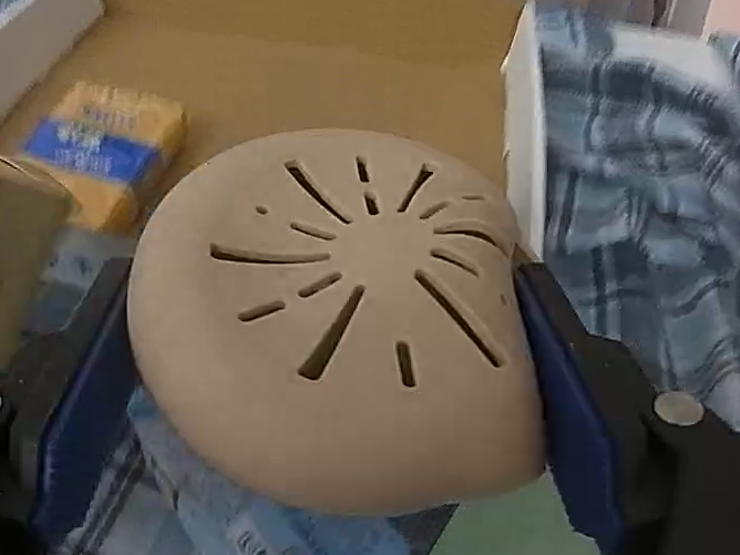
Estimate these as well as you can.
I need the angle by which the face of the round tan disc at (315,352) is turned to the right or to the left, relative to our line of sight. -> 5 deg right
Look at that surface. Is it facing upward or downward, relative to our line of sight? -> up
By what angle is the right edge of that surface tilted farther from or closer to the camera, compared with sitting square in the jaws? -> 4 deg farther
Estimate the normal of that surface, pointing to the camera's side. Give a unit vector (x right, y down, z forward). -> (0.12, -0.63, -0.77)
